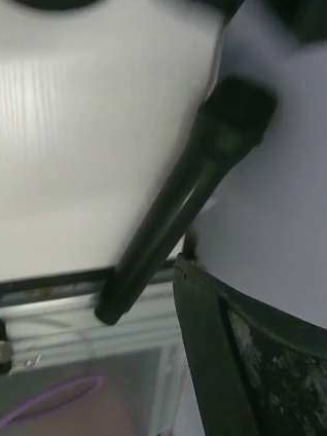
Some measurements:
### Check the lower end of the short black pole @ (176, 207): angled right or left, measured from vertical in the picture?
left

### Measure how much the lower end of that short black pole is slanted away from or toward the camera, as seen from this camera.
28° away from the camera

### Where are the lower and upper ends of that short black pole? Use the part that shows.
(102, 321) and (256, 82)

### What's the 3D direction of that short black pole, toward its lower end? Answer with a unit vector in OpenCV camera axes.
(-0.47, 0.76, 0.45)

